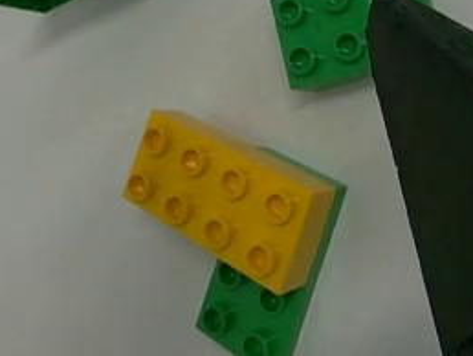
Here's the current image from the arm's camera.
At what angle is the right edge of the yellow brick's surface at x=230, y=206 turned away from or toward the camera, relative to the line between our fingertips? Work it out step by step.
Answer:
Normal (right, down, forward): (-0.47, 0.02, -0.88)
Line between the fingertips: (1.00, -0.02, 0.07)
Result: Toward the camera by 32 degrees.
